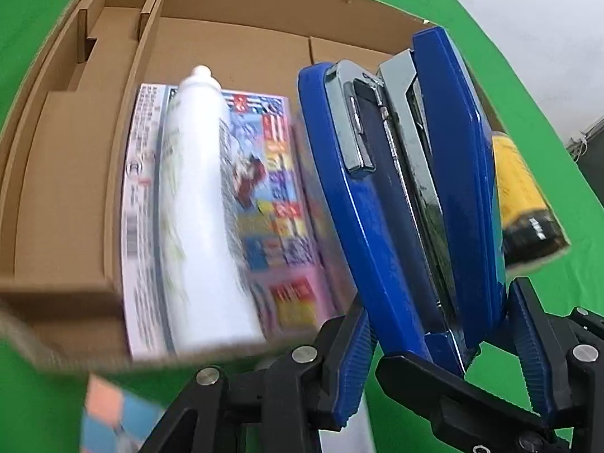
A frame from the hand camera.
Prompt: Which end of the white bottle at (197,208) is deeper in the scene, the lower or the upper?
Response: Upper

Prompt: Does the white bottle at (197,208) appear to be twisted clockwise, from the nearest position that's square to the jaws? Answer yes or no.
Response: No

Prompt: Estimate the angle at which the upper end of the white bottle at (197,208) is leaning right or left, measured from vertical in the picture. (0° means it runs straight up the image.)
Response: Left by 4 deg

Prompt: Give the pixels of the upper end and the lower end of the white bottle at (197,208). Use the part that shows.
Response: (200,66) and (221,348)

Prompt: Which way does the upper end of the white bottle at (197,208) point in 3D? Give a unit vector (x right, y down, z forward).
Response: (-0.22, -0.90, 0.39)

